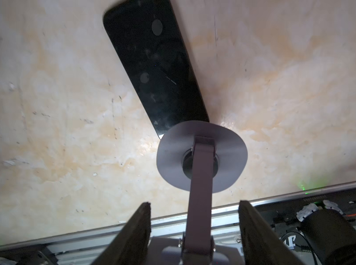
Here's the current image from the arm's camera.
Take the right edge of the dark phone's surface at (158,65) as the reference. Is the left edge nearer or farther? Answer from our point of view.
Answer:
farther
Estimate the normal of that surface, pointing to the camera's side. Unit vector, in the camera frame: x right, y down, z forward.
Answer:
(-0.11, 0.43, -0.89)
